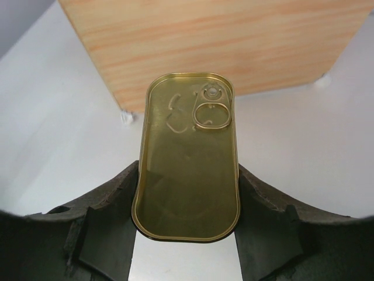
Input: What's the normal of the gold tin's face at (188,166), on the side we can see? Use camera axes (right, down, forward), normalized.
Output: (-0.10, -0.44, -0.89)
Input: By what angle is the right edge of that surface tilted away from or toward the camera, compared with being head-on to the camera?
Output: 6° toward.
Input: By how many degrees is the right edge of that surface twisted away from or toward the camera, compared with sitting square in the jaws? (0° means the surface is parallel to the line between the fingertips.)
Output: 6° toward.
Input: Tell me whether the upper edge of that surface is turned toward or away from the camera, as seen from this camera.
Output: Away.
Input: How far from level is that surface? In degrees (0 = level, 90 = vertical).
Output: 3°.
